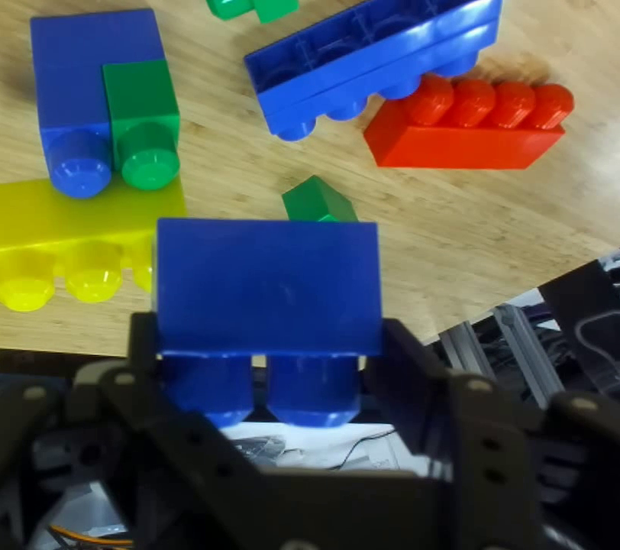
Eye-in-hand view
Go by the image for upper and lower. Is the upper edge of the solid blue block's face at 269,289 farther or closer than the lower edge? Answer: Farther
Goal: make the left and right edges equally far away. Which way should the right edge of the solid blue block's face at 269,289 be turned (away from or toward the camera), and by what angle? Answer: Turn it toward the camera by 14 deg
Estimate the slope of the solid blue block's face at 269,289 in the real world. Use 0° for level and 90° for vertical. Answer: 74 deg
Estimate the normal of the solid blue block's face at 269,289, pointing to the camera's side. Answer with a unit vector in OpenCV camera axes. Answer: x=0.30, y=-0.25, z=-0.92
